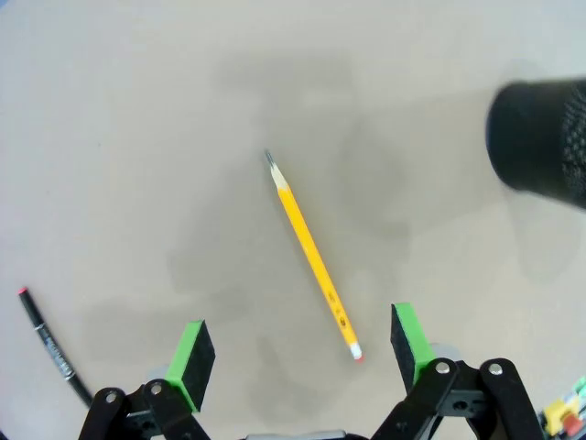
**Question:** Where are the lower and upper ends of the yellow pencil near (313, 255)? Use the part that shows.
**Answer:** (360, 360) and (265, 151)

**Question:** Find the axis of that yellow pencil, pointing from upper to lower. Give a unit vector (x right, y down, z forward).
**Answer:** (0.40, 0.88, 0.26)

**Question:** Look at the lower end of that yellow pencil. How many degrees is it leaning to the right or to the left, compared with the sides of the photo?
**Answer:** right by 24 degrees

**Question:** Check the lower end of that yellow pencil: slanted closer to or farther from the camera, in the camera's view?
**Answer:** farther

